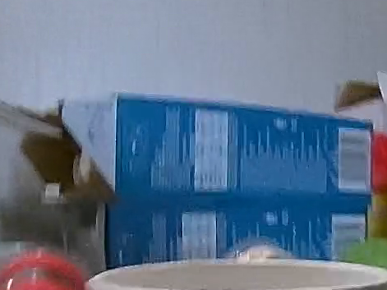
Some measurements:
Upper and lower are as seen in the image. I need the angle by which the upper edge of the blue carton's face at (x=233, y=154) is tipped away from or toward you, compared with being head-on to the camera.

away from me by 4 degrees

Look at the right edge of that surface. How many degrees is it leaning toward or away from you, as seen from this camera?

away from me by 29 degrees

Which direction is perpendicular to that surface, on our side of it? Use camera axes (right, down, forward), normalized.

(0.42, -0.08, -0.90)

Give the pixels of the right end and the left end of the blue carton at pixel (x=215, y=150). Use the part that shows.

(x=373, y=164) and (x=58, y=143)

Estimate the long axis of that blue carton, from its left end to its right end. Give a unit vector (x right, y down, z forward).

(0.91, 0.06, 0.41)

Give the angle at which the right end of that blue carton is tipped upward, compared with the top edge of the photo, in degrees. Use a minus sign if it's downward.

-4

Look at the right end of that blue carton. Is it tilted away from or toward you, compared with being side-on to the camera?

away from me

